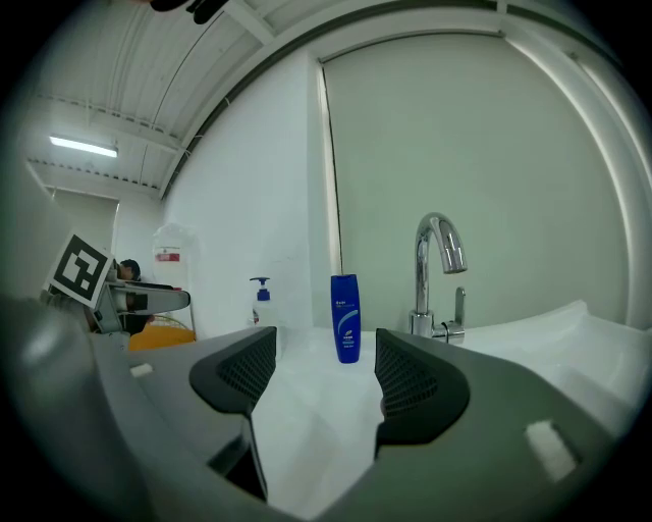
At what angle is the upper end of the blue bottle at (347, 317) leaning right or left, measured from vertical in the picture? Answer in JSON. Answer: {"direction": "left", "degrees": 3}
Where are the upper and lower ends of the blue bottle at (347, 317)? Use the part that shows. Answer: (344, 275) and (349, 363)
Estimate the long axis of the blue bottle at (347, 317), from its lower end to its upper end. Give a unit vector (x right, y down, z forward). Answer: [-0.06, -1.00, 0.06]
